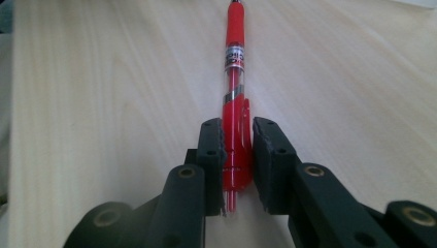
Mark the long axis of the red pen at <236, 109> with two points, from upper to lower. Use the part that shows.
<234, 0> and <237, 212>
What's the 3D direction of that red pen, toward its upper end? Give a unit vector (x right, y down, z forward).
(0.02, -0.90, 0.44)
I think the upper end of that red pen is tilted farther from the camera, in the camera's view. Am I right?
Yep.
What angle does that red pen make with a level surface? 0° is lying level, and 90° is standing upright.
1 degree.
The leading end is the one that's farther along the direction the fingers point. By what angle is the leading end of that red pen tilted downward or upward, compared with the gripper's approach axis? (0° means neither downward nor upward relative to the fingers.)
Upward by 46 degrees.
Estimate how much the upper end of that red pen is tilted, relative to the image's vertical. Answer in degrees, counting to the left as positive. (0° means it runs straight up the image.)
1
